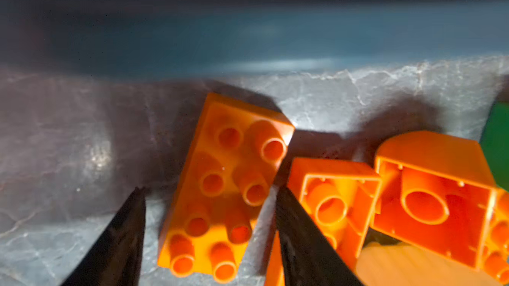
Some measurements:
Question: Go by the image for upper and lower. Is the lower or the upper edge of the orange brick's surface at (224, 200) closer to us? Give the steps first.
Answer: Normal (right, down, forward): [0.25, 0.40, -0.88]
Result: upper

